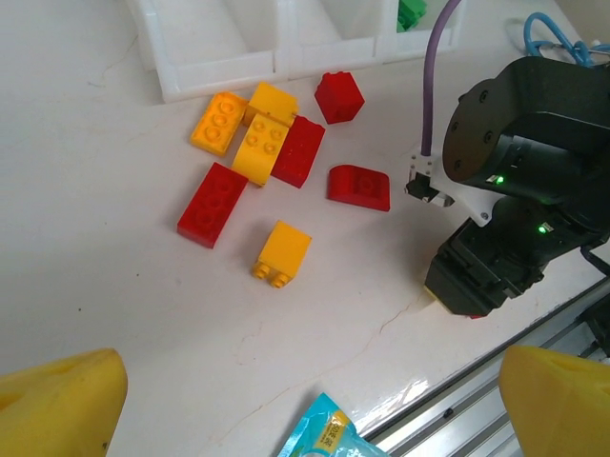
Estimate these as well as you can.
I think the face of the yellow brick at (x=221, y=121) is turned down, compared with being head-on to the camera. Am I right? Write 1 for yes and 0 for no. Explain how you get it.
Normal (right, down, forward): x=0.31, y=-0.31, z=-0.90
Result: 0
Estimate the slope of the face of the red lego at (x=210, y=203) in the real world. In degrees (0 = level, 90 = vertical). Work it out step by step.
Normal (right, down, forward): x=0.35, y=-0.29, z=-0.89
Up: x=0.31, y=-0.34, z=-0.89
Result: 4°.
